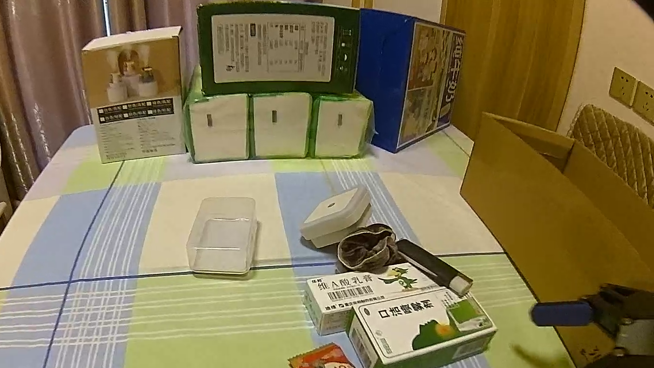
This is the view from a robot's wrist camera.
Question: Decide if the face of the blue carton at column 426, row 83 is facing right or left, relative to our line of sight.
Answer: right

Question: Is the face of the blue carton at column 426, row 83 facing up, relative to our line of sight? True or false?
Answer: false

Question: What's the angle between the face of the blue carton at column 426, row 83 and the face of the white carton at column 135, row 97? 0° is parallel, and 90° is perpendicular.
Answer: 38 degrees

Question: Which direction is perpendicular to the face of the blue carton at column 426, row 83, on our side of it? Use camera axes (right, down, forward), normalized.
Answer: [0.79, 0.36, -0.50]

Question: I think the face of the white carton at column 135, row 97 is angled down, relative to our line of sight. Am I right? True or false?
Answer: true

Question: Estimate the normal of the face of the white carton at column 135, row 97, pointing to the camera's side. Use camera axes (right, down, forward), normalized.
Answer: [0.26, 0.49, -0.83]

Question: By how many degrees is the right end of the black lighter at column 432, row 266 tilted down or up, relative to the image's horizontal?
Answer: down by 34 degrees

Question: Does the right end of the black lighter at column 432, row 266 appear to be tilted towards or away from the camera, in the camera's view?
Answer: towards the camera

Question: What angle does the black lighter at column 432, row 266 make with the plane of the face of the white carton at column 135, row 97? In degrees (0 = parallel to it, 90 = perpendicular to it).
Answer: 62 degrees

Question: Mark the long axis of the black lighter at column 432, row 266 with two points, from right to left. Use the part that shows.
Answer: column 468, row 291 and column 396, row 242

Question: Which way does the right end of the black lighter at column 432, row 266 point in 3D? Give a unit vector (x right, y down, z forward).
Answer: [0.68, 0.34, -0.65]

